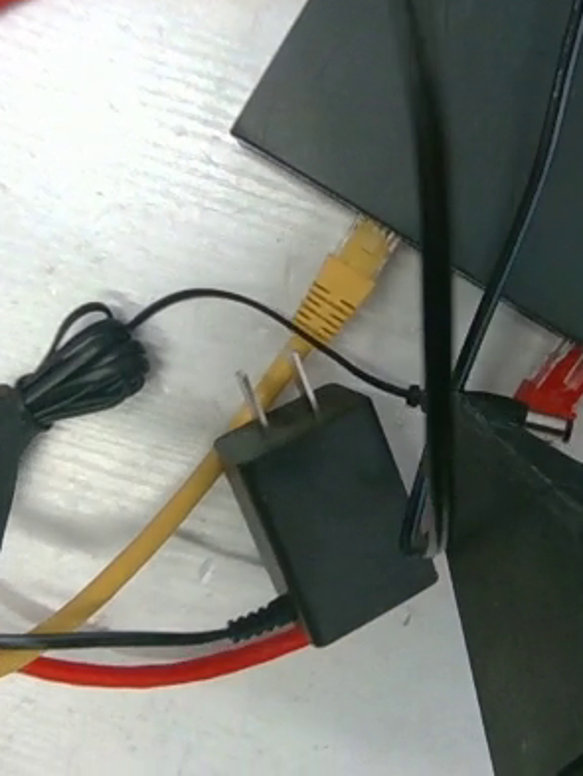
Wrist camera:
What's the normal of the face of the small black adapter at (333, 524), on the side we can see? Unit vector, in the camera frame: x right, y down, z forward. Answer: [0.31, 0.12, -0.94]
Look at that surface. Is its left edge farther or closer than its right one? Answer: closer
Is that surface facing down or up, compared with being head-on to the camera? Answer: down
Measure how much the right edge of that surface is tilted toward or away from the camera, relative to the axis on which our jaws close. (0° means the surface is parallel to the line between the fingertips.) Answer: away by 14°
